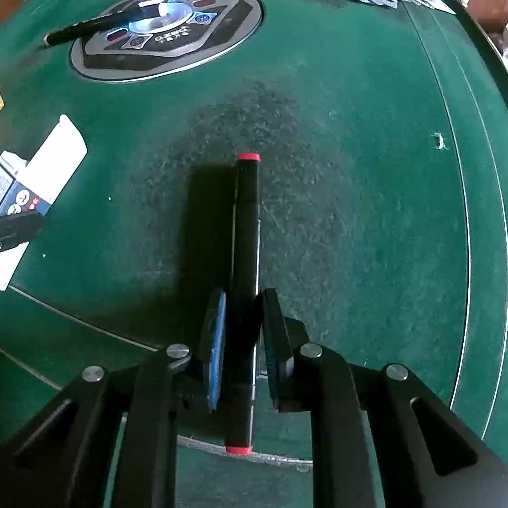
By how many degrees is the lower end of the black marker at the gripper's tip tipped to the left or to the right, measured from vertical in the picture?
Left by 3 degrees
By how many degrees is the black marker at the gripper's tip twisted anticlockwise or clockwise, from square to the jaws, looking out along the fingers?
Clockwise by 3 degrees
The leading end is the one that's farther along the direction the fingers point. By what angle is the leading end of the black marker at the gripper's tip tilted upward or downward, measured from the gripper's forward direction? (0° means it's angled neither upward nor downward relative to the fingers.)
Up by 55 degrees
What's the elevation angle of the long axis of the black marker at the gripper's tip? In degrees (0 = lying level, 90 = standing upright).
2 degrees
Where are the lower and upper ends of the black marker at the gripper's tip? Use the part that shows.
(236,454) and (250,153)
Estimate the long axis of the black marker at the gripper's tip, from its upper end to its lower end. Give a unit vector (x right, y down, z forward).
x=-0.03, y=0.97, z=-0.25
